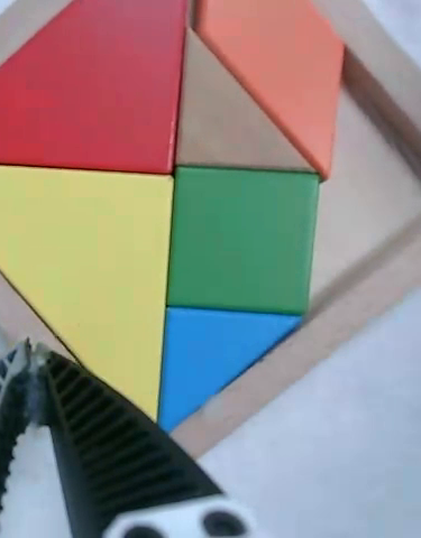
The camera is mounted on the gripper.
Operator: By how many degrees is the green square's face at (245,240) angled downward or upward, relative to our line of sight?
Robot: downward by 2 degrees
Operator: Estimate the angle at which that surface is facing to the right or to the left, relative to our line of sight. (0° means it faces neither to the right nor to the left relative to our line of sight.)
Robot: to the right by 18 degrees
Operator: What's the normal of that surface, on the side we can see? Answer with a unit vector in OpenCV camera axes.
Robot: [0.25, 0.09, -0.96]
